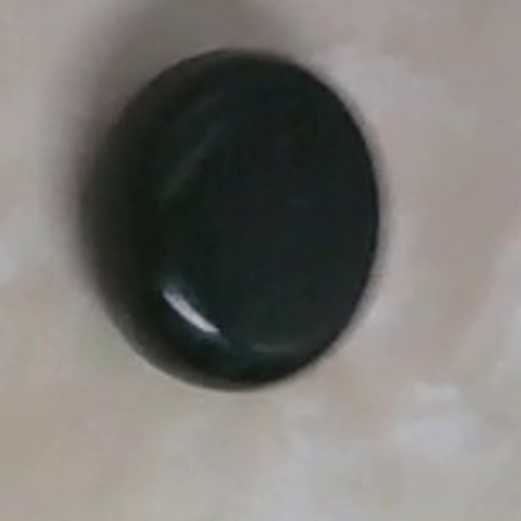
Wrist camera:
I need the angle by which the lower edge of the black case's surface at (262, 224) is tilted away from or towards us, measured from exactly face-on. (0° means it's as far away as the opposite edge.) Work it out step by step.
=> Normal (right, down, forward): [0.63, 0.08, -0.77]
Result: 4 degrees away from us
